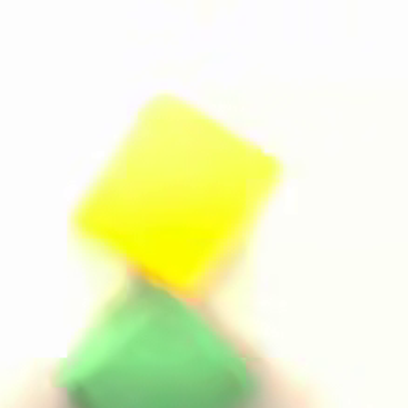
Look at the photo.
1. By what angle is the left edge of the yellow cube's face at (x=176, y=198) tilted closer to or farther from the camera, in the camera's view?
7 degrees closer to the camera.
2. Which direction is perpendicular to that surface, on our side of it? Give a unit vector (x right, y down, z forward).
x=0.15, y=0.01, z=-0.99
